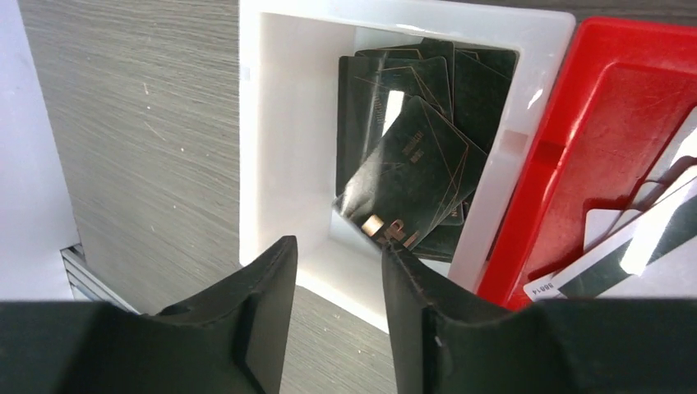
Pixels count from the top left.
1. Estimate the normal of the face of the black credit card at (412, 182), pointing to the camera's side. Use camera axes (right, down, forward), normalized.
x=-0.49, y=0.33, z=-0.81
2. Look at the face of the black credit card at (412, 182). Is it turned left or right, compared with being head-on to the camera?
Left.
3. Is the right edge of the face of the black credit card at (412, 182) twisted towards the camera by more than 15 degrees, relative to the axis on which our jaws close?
Yes.
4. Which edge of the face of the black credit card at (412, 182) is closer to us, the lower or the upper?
Upper.
